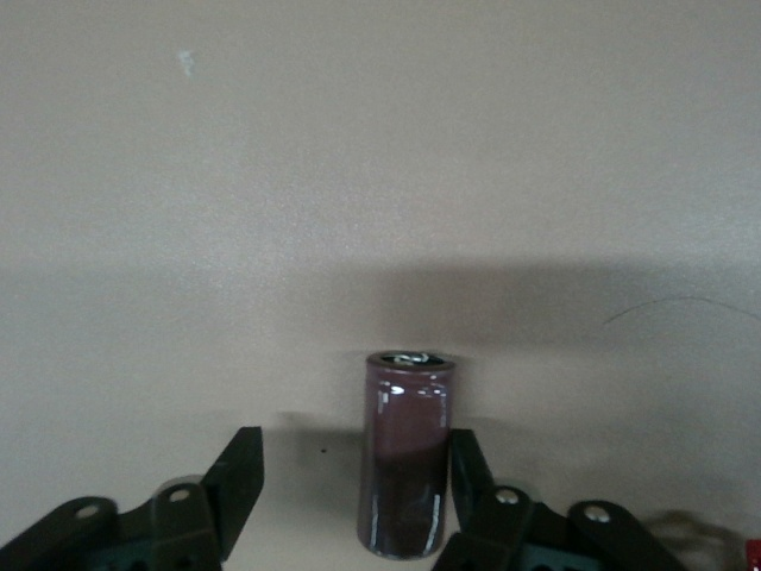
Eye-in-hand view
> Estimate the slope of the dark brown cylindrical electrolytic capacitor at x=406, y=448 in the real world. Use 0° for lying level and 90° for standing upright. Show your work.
Ends: lower x=400, y=558; upper x=410, y=352
Axis, upper to lower (right, down, forward): (-0.05, 1.00, 0.04)
Up: (-0.11, 0.03, -0.99)
Result: 0°
